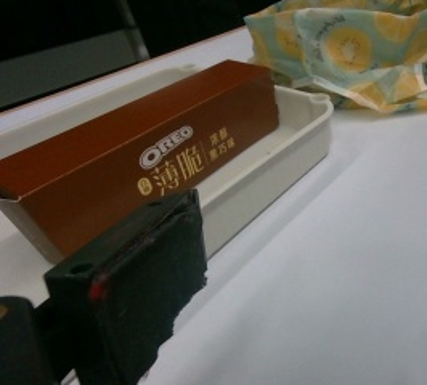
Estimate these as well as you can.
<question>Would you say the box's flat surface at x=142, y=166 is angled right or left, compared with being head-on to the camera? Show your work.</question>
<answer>Normal (right, down, forward): [0.65, 0.31, -0.70]
Result: right</answer>
